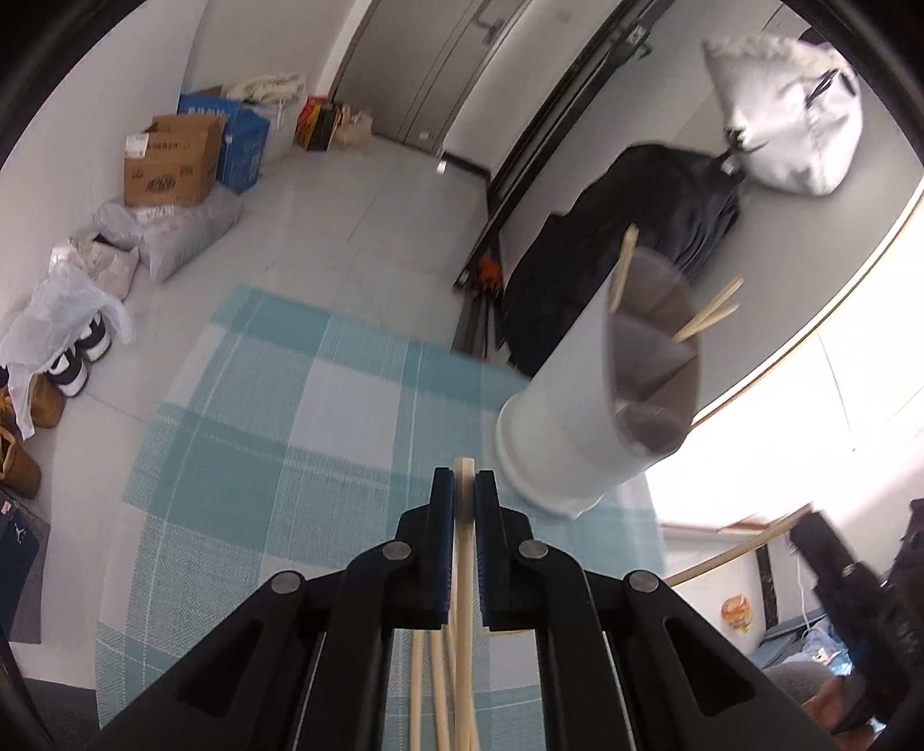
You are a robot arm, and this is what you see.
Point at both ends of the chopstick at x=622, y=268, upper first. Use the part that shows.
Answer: x=632, y=224 and x=610, y=313
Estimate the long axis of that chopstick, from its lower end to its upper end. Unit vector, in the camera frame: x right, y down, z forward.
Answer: x=-0.03, y=-0.69, z=-0.73
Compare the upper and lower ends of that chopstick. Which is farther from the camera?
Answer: Lower
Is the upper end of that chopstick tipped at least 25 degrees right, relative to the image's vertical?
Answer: No
